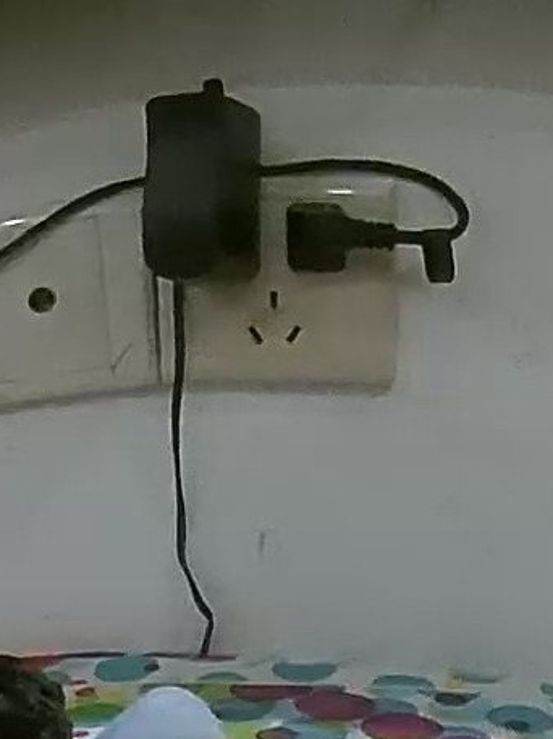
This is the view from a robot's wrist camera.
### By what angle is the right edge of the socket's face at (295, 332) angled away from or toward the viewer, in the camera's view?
6 deg toward the viewer

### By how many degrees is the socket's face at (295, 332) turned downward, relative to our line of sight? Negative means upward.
3

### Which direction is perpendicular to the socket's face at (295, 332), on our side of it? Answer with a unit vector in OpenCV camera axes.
(-0.12, 0.08, -0.99)

